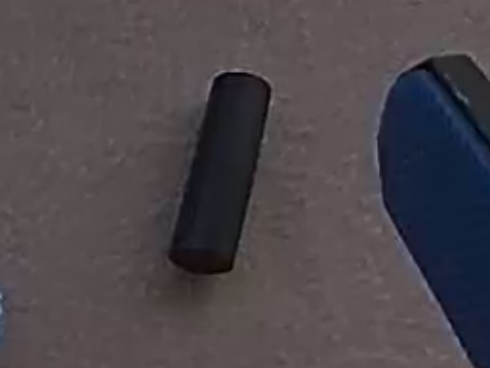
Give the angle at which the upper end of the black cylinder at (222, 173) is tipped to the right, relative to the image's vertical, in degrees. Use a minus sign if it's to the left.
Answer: 13
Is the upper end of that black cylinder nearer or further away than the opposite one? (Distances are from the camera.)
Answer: Further away.
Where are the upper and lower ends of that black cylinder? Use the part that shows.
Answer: (245, 71) and (197, 273)
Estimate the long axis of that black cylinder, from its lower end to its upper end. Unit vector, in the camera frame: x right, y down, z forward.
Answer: x=0.18, y=-0.90, z=0.38
